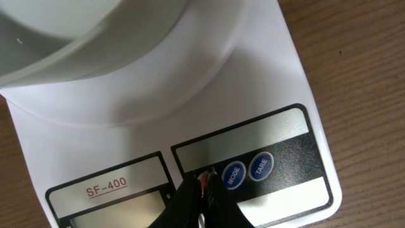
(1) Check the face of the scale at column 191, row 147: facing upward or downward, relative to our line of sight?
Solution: down
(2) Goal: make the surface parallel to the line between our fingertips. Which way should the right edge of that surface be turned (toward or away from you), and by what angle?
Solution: turn it 3 degrees away from me
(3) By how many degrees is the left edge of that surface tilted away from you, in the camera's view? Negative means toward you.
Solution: 6
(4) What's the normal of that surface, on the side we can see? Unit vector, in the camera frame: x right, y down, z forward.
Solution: (-0.05, 0.09, -0.99)
